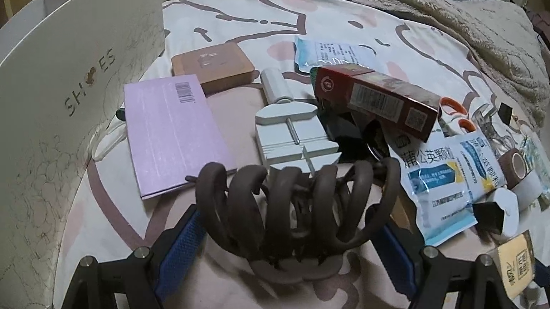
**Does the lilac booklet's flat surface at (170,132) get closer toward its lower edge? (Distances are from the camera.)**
Yep.

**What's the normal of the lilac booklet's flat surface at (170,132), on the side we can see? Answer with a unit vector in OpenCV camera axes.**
x=0.38, y=-0.52, z=-0.77

